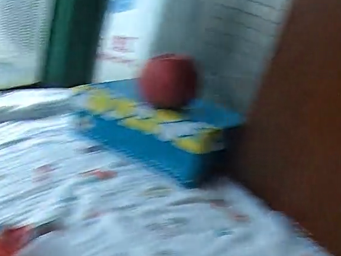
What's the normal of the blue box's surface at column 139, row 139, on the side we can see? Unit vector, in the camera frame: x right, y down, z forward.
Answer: (-0.55, 0.21, -0.81)
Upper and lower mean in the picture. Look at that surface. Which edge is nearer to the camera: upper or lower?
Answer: The upper edge
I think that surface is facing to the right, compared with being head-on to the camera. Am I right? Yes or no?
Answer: No
